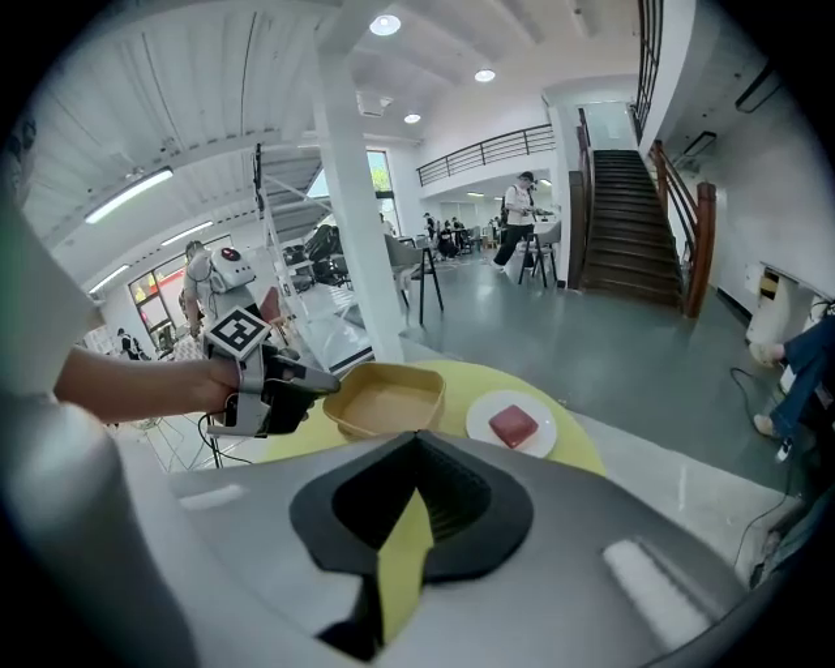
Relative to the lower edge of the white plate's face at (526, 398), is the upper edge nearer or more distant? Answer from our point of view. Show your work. Normal (right, down, forward): x=-0.15, y=-0.86, z=-0.49
Result: more distant
